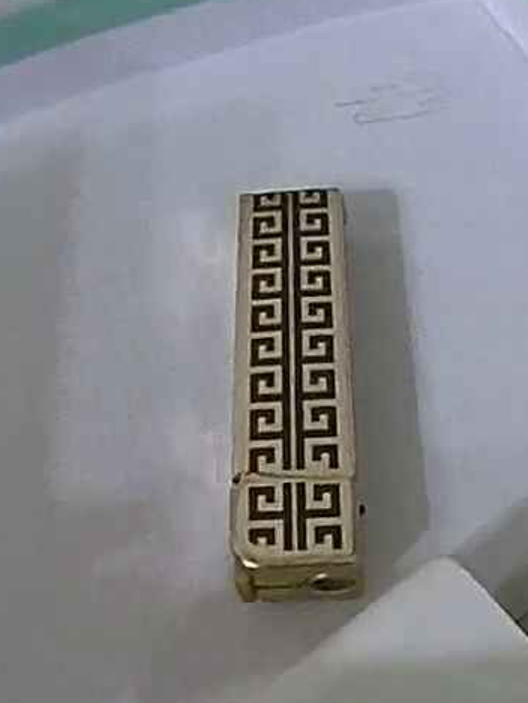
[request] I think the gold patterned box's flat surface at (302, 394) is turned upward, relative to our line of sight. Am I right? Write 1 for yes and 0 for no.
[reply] 1
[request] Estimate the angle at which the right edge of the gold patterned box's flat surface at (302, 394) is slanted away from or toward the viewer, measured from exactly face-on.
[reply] Toward by 4°
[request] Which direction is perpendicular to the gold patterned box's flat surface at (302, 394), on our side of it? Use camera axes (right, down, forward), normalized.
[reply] x=-0.10, y=-0.56, z=-0.82
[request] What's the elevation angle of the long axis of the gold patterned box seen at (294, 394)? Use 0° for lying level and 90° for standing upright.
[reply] 1°
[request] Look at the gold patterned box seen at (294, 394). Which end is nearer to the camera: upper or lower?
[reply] Lower
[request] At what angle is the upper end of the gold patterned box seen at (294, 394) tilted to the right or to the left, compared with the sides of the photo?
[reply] Right by 1°
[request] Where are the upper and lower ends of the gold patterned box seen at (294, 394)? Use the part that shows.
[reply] (296, 188) and (291, 601)
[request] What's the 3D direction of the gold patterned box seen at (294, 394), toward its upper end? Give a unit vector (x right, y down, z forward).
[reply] x=0.03, y=-0.83, z=0.56
